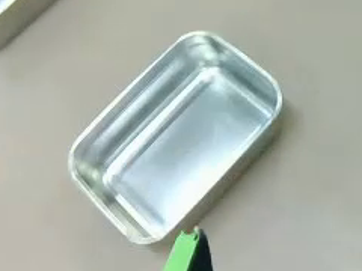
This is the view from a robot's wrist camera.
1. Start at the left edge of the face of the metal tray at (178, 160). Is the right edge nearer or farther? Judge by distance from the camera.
nearer
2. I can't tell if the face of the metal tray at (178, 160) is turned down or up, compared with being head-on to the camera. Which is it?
up
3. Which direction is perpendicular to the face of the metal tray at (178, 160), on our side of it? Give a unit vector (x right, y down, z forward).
(-0.32, -0.35, -0.88)
